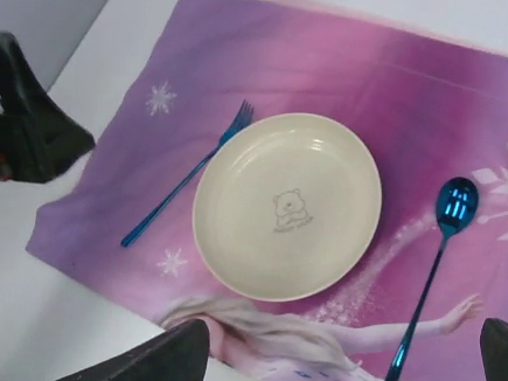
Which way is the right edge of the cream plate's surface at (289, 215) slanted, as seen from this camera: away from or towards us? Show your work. Normal (right, down, forward): x=-0.40, y=-0.38, z=-0.84
Result: Towards us.
